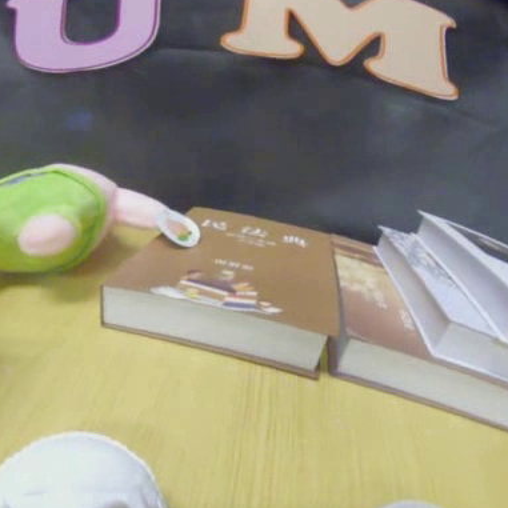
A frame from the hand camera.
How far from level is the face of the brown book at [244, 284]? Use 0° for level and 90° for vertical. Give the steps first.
Normal (right, down, forward): (0.20, -0.91, -0.36)
Up: (0.22, -0.90, -0.38)
Result: 2°
